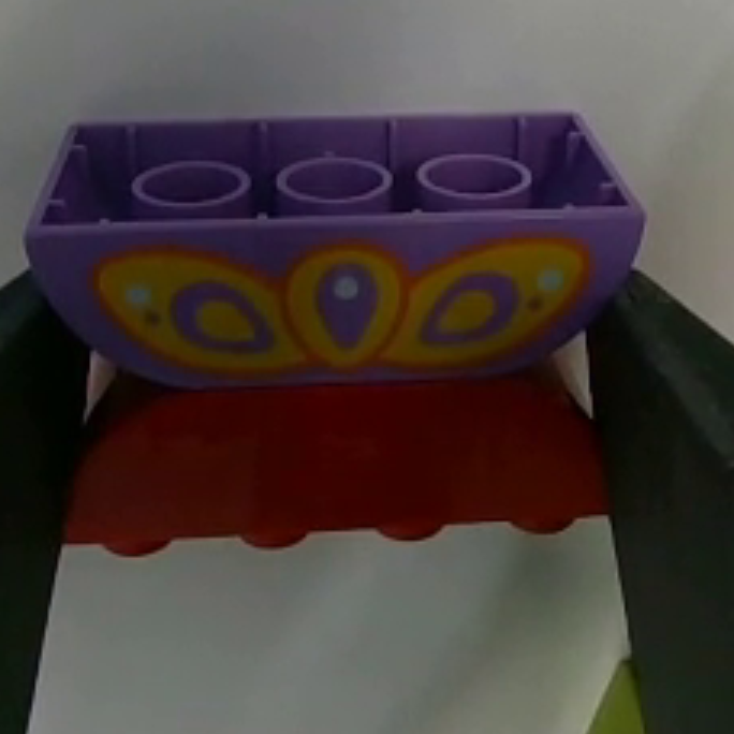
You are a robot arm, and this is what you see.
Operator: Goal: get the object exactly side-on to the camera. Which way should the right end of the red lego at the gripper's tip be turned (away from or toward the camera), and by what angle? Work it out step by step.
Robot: Ends: right column 603, row 451; left column 67, row 471
Axis, left to right (right, down, forward): (1.00, -0.03, 0.05)
Result: turn it 2° toward the camera
